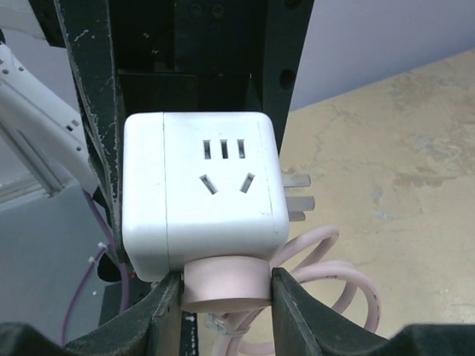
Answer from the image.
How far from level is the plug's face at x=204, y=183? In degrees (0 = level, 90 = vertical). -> 35 deg.
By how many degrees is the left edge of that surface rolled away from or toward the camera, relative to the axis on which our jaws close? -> 7 deg toward the camera.
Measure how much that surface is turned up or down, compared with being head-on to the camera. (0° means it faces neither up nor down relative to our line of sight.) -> 26 deg up.
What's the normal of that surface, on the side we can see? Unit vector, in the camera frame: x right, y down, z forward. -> x=0.13, y=-0.46, z=-0.88
